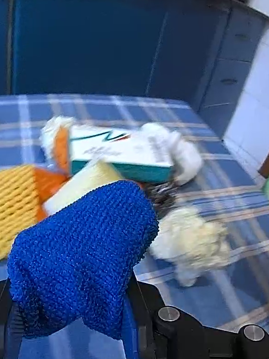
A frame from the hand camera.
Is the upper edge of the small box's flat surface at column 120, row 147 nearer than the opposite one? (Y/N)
N
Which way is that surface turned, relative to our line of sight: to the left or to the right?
Right.
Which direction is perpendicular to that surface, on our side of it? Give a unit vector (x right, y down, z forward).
x=0.27, y=-0.69, z=-0.67
